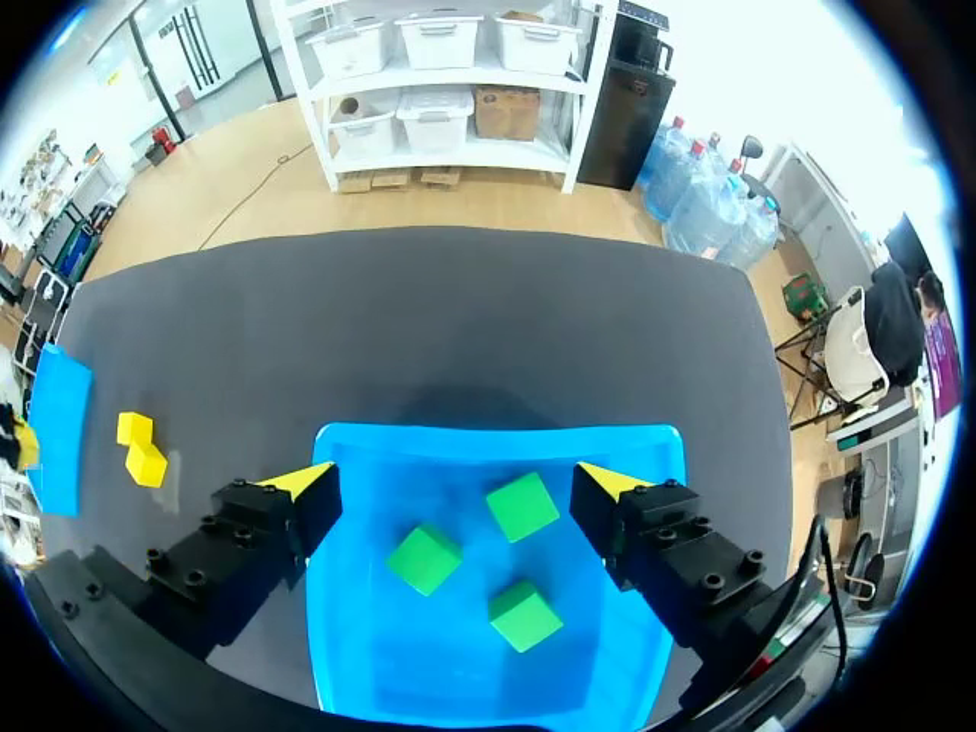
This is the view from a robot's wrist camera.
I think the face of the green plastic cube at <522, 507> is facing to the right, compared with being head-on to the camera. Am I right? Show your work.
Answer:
Normal (right, down, forward): x=0.10, y=-0.37, z=-0.92
Result: yes
